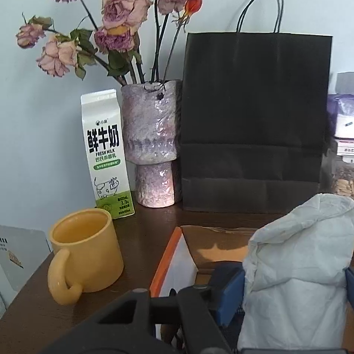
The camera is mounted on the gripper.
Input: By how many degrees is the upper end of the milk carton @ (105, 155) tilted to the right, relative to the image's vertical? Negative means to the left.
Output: -8
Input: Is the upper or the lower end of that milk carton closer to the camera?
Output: upper
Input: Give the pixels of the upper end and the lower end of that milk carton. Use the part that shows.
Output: (100, 91) and (117, 218)
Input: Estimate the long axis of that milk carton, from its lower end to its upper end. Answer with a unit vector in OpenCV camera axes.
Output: x=-0.11, y=-0.95, z=-0.29
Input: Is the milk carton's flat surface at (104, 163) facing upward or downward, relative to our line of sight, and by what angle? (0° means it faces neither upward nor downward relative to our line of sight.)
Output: 12° down
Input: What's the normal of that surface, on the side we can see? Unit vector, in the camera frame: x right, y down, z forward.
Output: x=0.35, y=0.25, z=-0.90
